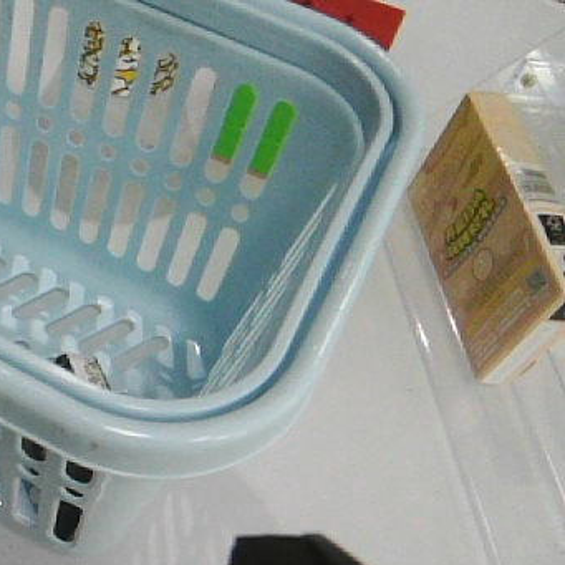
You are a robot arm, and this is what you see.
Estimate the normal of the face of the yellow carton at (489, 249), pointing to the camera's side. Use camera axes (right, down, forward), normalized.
(-0.93, -0.07, -0.37)
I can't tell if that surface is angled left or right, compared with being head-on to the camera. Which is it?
left
